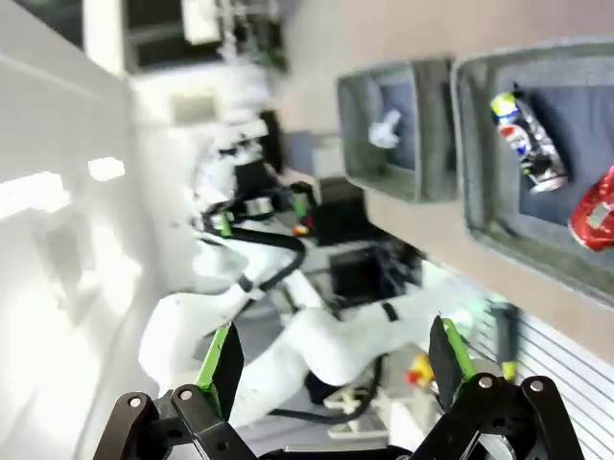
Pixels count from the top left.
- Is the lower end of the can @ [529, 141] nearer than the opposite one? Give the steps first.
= Ends: lower [556, 190]; upper [498, 94]
Axis, upper to lower (right, down, forward): (0.36, 0.89, -0.28)
Result: yes
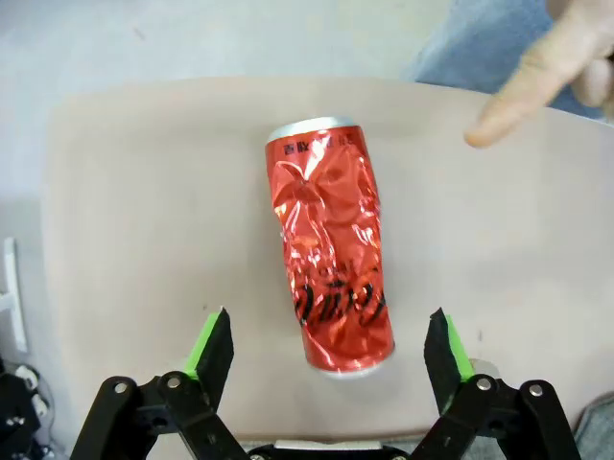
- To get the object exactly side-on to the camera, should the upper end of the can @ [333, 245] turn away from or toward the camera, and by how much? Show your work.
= Ends: upper [317, 118]; lower [347, 373]
Axis, lower to upper (right, down, forward): (-0.12, -0.99, -0.02)
Result: turn it away from the camera by 5°
